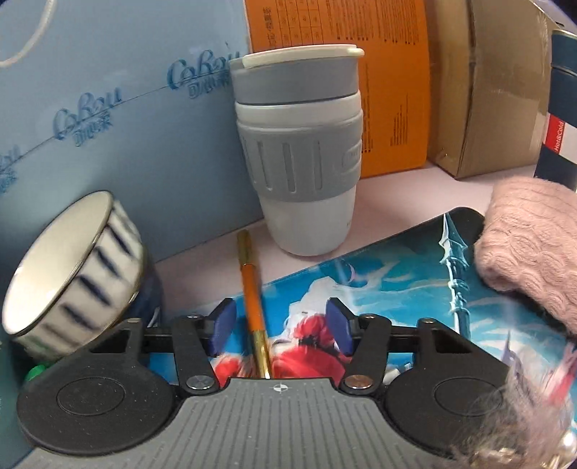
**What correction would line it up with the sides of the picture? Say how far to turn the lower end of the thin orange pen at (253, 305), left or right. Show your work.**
Ends: lower (266, 379); upper (243, 230)
Result: turn it 9 degrees left

